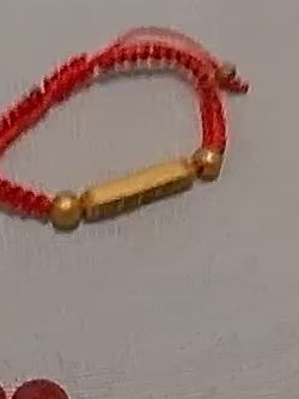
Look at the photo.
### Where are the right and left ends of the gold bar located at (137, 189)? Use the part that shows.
(194, 168) and (81, 209)

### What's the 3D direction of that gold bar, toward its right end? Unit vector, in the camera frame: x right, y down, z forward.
x=0.88, y=-0.33, z=0.33

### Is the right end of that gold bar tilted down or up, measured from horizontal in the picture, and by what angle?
20 degrees up.

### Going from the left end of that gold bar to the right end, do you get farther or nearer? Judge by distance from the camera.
Farther.

